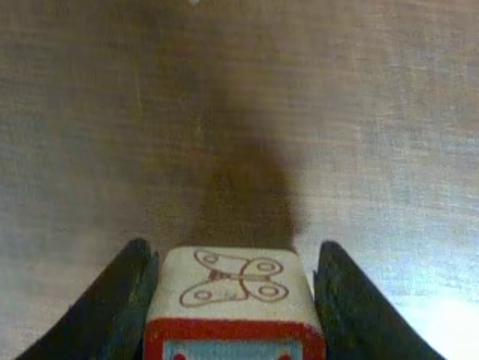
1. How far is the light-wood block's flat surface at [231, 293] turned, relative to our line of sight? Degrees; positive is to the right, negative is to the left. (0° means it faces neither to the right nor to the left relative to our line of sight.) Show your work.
Normal (right, down, forward): x=0.04, y=-0.97, z=-0.25
Result: 5
